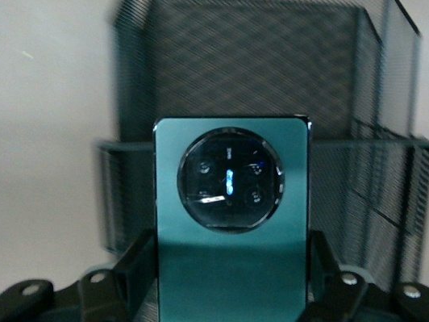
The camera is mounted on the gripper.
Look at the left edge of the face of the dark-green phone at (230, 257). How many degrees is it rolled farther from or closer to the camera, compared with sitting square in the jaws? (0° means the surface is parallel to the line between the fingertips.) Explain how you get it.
Normal (right, down, forward): x=-0.18, y=0.20, z=-0.96
Line between the fingertips: x=0.99, y=-0.01, z=-0.12
Result: farther from the camera by 3 degrees
